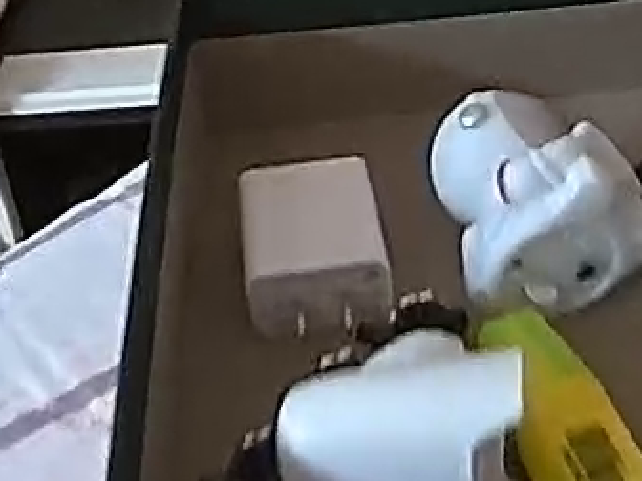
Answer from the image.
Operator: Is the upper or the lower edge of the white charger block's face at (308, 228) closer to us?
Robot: Lower.
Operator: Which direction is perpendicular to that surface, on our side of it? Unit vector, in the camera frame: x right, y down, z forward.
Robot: (-0.08, -0.75, -0.66)
